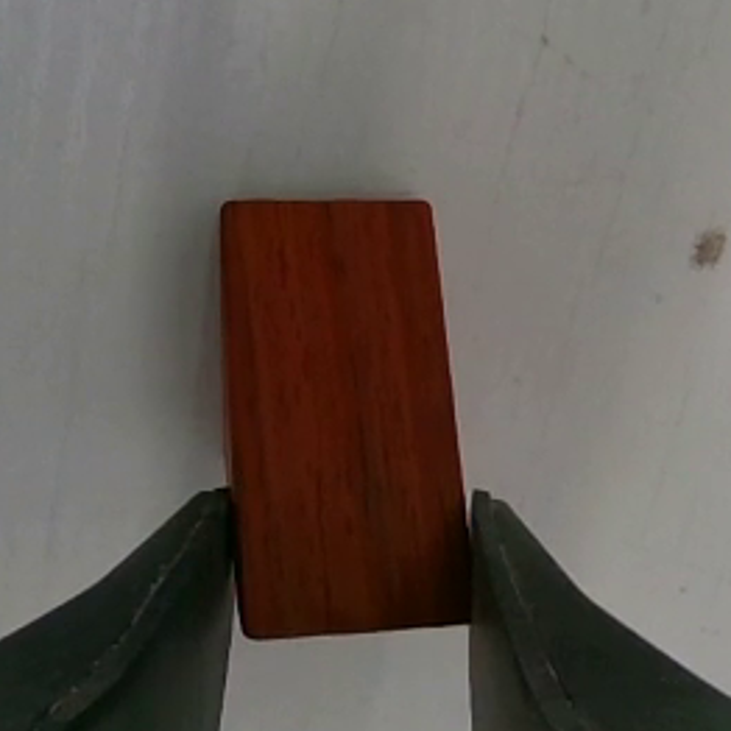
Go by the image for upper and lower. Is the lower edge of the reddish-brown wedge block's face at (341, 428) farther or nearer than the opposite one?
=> nearer
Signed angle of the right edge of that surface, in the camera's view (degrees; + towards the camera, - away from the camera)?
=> -8
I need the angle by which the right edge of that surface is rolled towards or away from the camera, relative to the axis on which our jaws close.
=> 10° away
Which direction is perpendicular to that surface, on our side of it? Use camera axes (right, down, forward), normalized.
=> x=0.15, y=-0.32, z=-0.94
